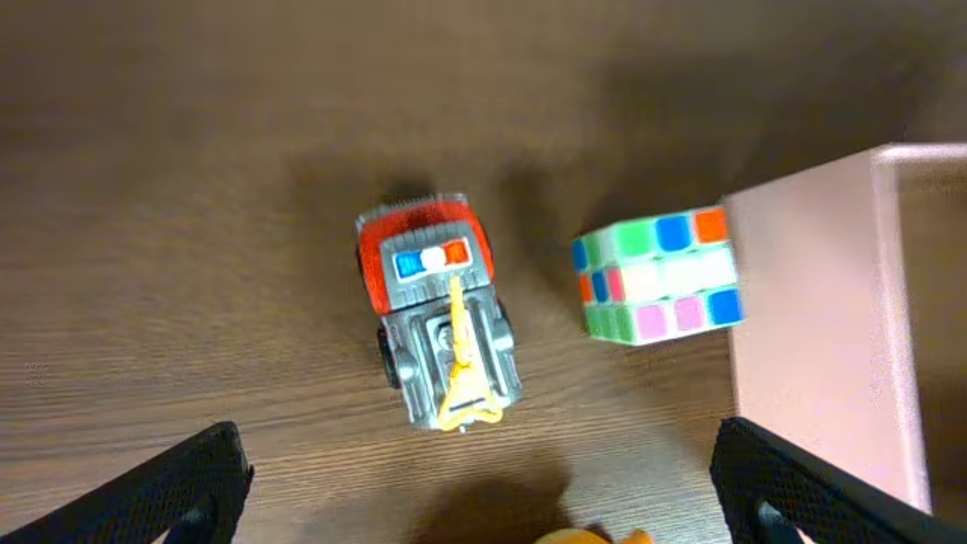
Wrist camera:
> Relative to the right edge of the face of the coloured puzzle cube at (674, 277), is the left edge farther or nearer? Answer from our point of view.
Nearer.
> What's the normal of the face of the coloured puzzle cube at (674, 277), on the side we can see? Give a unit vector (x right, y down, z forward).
(0.14, -0.08, -0.99)
